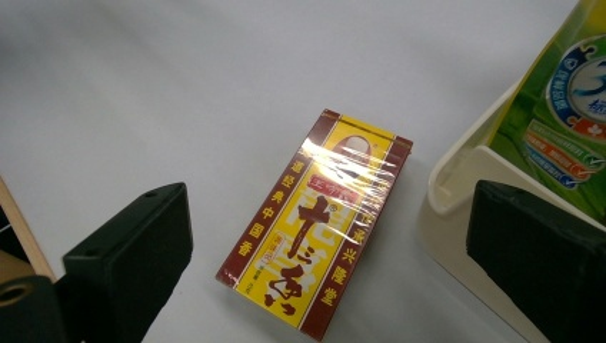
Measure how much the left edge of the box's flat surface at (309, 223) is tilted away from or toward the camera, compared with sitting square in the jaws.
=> away by 4 deg
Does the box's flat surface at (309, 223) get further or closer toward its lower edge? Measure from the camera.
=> closer
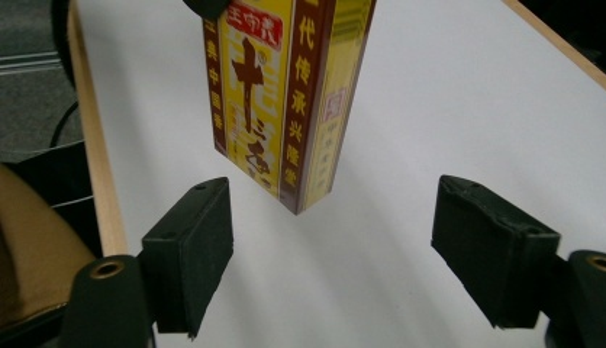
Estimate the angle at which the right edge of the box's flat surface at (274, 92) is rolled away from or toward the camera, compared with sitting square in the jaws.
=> toward by 38 deg
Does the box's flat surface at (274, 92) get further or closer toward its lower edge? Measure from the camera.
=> further
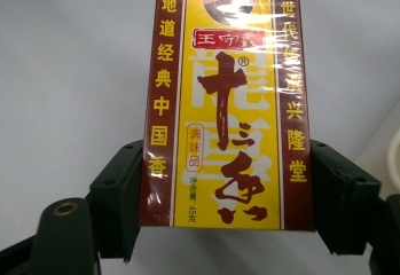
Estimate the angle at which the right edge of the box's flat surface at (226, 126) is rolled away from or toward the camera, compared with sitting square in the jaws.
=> toward by 1 deg
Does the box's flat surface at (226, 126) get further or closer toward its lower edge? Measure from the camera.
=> closer
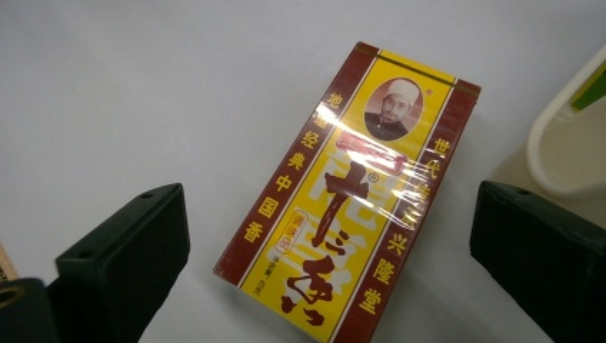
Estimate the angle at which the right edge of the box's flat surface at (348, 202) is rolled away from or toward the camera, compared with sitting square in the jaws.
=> toward by 4 deg
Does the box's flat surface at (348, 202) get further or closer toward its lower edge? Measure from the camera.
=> closer
